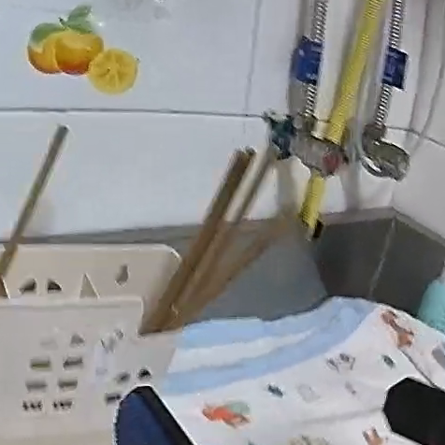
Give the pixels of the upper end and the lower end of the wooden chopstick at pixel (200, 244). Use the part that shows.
(247, 147) and (147, 337)

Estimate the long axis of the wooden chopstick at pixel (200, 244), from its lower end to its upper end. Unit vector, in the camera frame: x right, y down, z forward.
(0.44, -0.80, -0.41)

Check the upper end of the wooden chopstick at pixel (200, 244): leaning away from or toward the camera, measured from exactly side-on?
Toward the camera.

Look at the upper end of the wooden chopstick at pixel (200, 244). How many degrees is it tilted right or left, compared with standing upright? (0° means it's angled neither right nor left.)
13° right.

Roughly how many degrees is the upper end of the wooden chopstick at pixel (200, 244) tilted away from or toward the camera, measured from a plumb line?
5° toward the camera.

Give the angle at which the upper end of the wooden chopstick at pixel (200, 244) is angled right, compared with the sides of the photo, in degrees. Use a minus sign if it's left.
28

